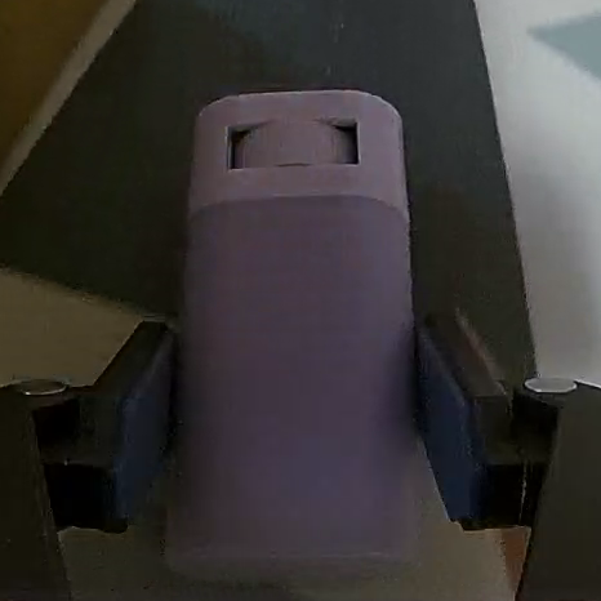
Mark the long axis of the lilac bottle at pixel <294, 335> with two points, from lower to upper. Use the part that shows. <285, 578> and <302, 91>
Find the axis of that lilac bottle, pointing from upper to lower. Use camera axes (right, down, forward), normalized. x=-0.03, y=0.94, z=-0.33
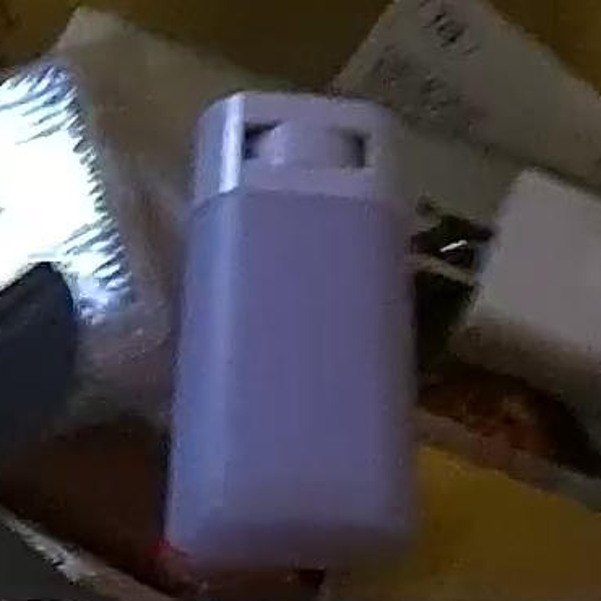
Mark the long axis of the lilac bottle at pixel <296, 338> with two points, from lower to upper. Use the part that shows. <296, 583> and <299, 92>
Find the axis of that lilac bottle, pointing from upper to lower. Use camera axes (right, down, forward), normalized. x=-0.01, y=0.86, z=-0.51
